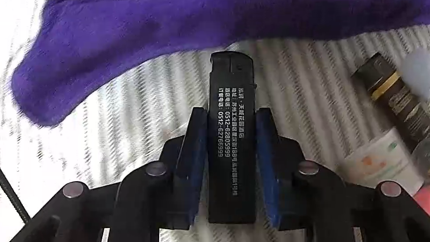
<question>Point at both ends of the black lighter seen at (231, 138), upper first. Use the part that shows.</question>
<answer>(231, 51) and (232, 224)</answer>
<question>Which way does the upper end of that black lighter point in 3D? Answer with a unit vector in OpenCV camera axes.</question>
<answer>[0.01, -0.99, 0.16]</answer>
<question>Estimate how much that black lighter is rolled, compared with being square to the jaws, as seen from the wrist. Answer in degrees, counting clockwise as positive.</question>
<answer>0</answer>
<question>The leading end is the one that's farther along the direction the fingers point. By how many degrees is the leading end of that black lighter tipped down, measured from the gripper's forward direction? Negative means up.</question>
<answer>-50</answer>
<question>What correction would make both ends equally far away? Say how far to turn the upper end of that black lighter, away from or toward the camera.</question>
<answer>turn it 6° toward the camera</answer>
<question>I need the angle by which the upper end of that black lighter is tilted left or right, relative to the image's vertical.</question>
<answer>0°</answer>
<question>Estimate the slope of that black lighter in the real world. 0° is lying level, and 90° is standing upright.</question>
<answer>4°</answer>
